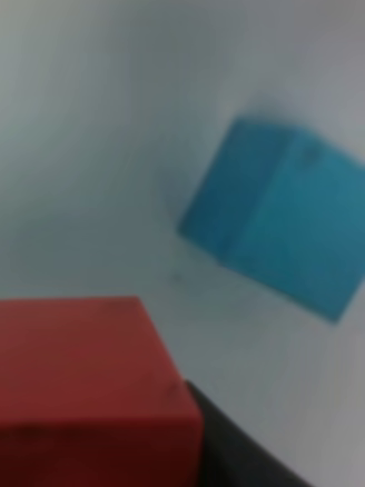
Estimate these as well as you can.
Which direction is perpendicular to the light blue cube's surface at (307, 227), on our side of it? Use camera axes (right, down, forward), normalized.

x=0.35, y=0.24, z=-0.90

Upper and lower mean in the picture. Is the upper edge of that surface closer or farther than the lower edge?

Closer.

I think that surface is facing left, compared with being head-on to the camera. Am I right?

No.

